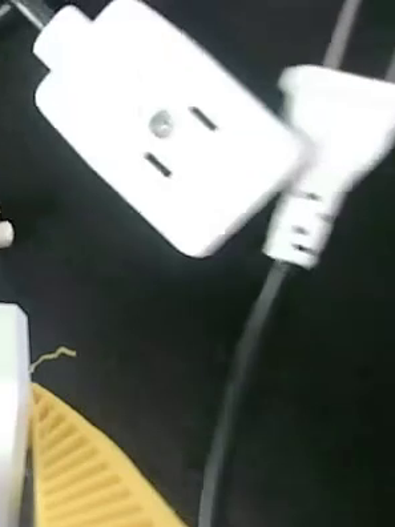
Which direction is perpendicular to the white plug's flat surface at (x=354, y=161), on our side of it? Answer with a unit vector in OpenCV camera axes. [0.04, 0.15, -0.99]
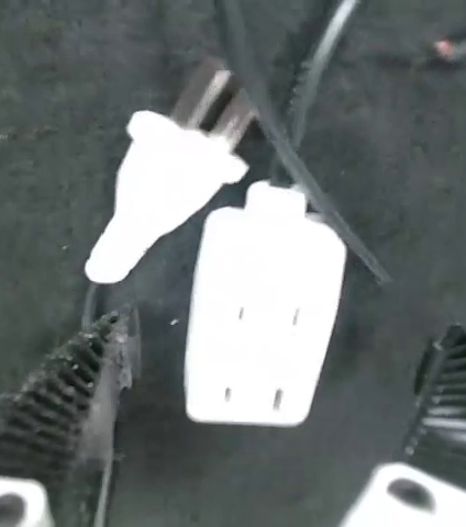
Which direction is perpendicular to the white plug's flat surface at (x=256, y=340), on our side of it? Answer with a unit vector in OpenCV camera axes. [0.16, 0.31, -0.94]
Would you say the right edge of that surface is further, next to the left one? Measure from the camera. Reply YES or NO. YES
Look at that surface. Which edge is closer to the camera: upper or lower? upper
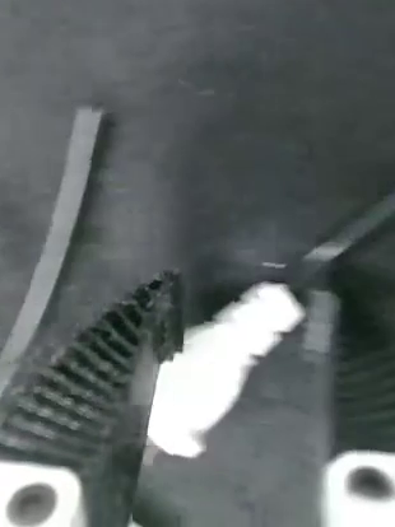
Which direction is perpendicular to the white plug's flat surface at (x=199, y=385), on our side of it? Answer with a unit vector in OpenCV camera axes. [-0.25, 0.29, -0.93]
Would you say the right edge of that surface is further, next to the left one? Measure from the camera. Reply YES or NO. NO
